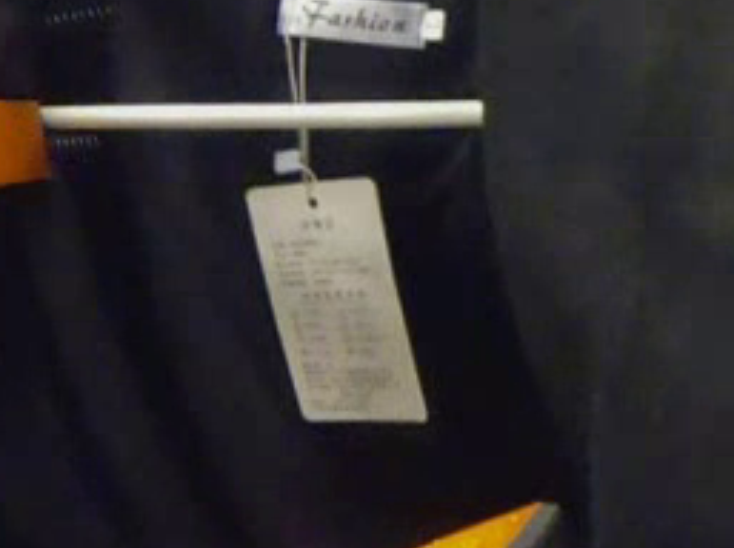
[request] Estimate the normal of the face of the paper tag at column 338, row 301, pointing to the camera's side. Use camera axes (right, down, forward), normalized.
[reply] x=-0.25, y=0.23, z=-0.94
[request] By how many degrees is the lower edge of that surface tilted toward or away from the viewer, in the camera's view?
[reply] Away by 16°.
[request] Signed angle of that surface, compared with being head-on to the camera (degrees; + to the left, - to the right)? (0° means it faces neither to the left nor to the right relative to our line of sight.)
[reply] 17
